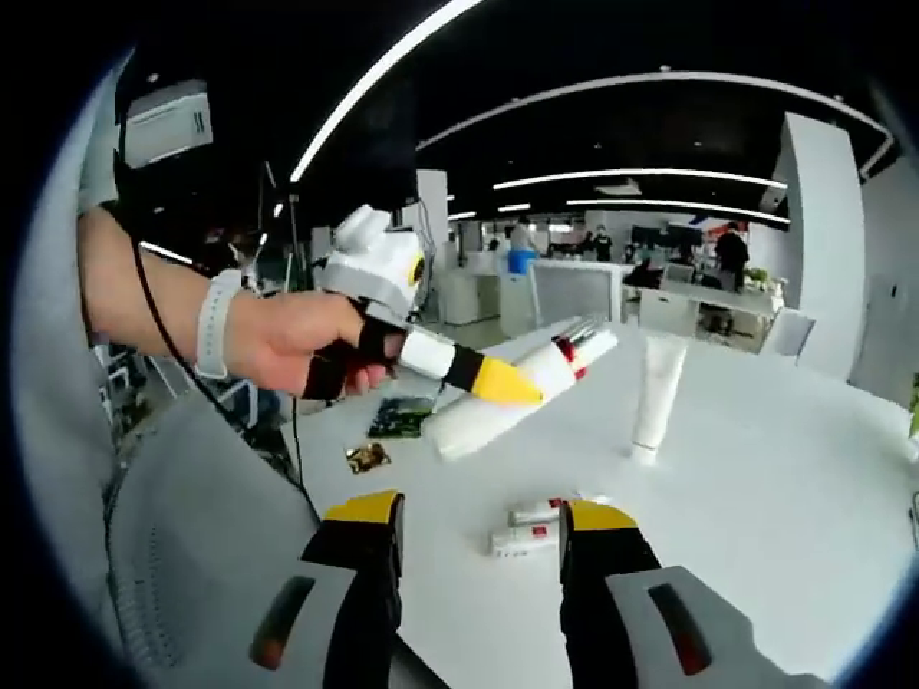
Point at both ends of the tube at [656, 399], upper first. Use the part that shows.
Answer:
[667, 335] and [640, 461]
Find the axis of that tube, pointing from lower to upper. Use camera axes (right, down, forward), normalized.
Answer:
(-0.04, -0.96, -0.26)
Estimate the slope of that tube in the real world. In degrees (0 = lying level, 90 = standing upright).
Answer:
87 degrees
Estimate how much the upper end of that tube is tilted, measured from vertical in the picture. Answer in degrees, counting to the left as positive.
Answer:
-12
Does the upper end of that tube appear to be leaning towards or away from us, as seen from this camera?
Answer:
towards
